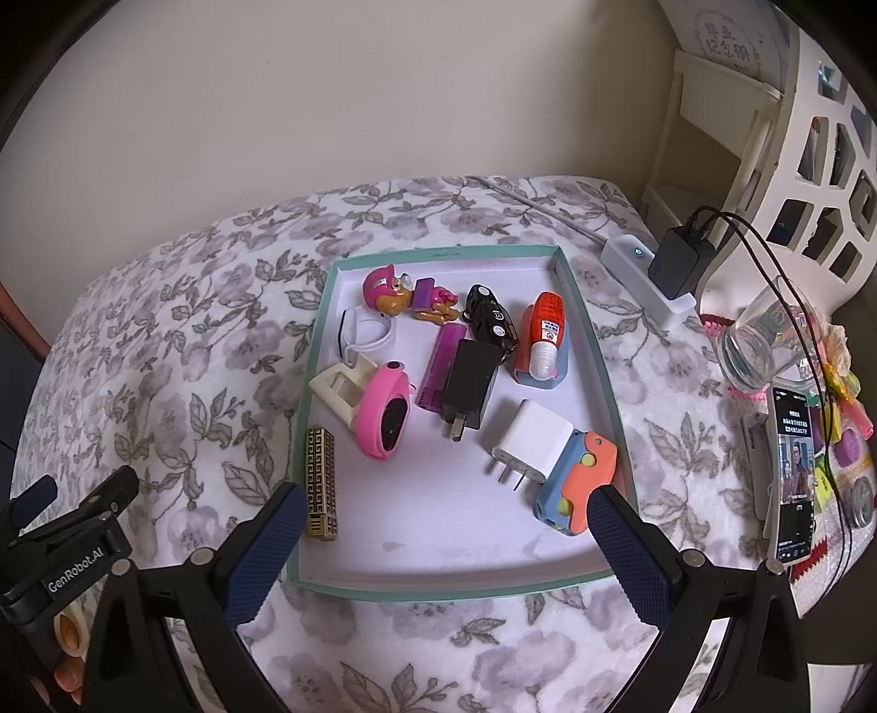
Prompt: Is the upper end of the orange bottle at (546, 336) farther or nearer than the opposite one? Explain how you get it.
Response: Ends: upper (550, 292); lower (540, 380)
Axis, lower to upper (right, down, forward): (0.25, -0.86, 0.45)
Result: farther

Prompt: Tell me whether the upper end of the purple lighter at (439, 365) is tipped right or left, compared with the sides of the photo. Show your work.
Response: Ends: upper (452, 321); lower (426, 410)
Result: right

